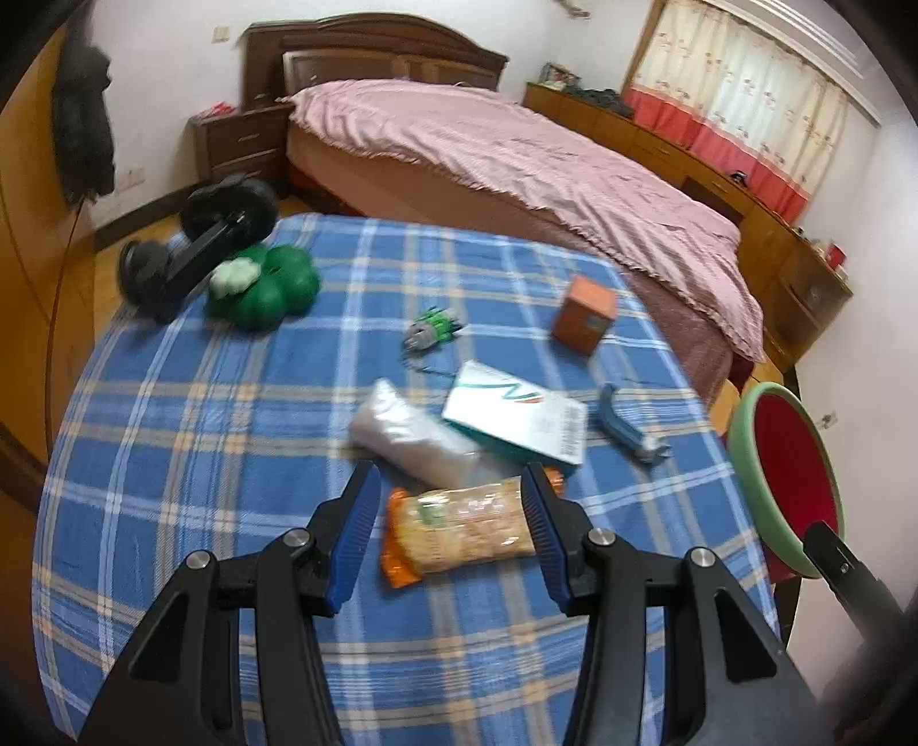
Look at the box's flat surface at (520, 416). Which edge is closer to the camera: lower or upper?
lower
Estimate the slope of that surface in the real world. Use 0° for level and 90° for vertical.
2 deg
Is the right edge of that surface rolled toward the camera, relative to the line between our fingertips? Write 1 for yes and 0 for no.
0
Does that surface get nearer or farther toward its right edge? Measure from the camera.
farther
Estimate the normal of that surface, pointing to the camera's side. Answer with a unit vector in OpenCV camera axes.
x=0.21, y=-0.62, z=-0.76
